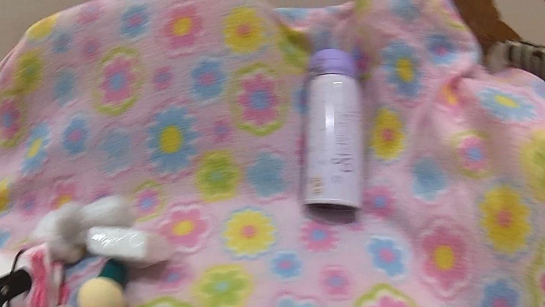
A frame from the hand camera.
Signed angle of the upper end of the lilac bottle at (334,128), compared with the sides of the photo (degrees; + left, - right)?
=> 2
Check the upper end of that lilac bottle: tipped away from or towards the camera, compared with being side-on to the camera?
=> away from the camera
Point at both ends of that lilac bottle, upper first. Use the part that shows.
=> (328,49) and (334,208)
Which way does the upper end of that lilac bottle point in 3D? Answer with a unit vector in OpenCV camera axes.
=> (0.04, -0.94, 0.34)
